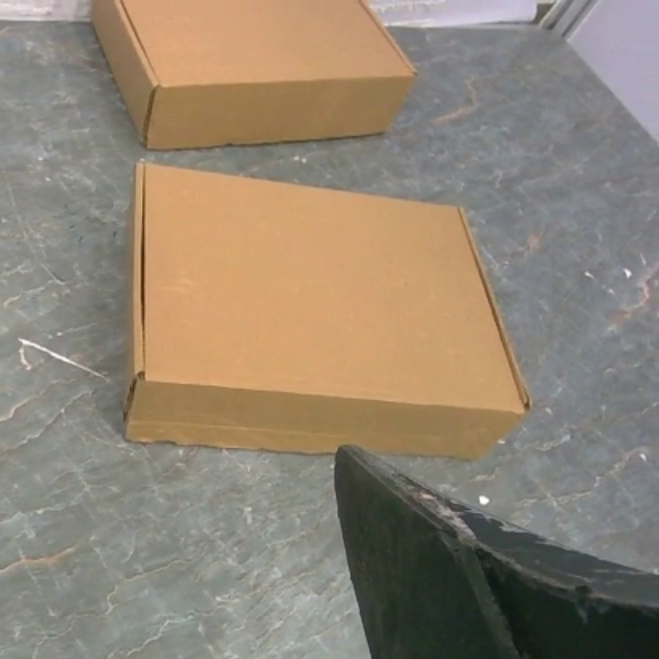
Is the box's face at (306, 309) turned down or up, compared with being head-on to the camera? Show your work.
Normal (right, down, forward): [0.39, -0.55, -0.74]
Result: up

